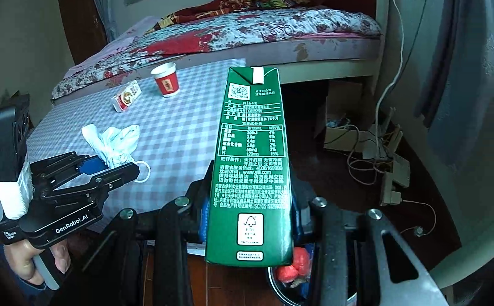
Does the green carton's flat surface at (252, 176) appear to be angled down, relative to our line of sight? No
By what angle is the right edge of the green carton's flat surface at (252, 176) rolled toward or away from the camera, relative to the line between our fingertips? 0°
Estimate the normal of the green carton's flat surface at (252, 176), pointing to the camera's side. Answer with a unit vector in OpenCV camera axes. (-0.01, -0.47, -0.88)
